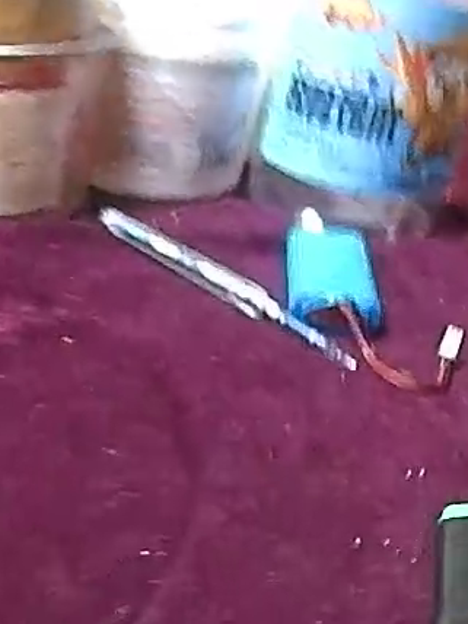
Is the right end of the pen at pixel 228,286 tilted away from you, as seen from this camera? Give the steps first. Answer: Ends: right 357,364; left 98,213
Axis, left to right (right, down, forward): x=0.75, y=0.47, z=-0.47
Result: Nope.
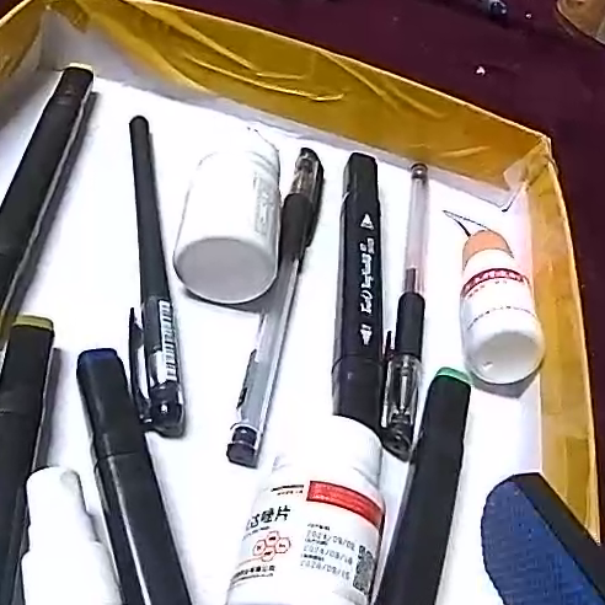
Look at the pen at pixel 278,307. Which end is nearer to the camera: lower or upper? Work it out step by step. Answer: Ends: upper 314,149; lower 238,464
Axis, lower to upper (right, down, forward): x=0.15, y=-0.73, z=0.67
Result: The lower end.
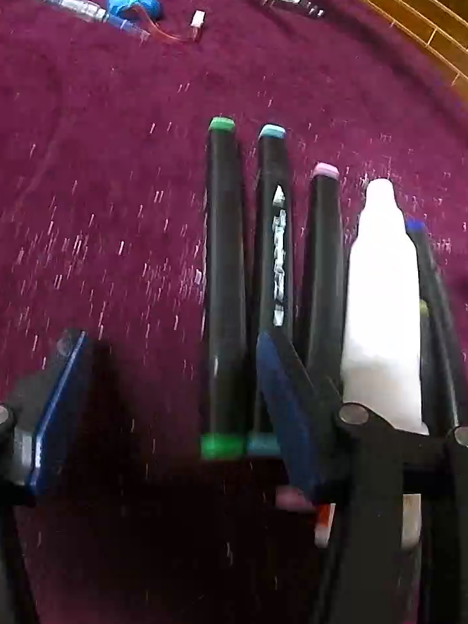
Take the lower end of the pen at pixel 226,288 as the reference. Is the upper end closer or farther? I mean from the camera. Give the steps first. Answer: Ends: upper 221,116; lower 224,459
Axis, lower to upper (right, down, forward): x=-0.02, y=-0.92, z=0.39
Result: Farther.
